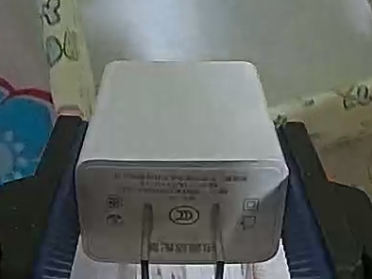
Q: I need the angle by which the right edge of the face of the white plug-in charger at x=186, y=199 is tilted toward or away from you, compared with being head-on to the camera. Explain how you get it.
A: Normal (right, down, forward): (-0.01, 0.52, -0.85)
Result: toward by 1°
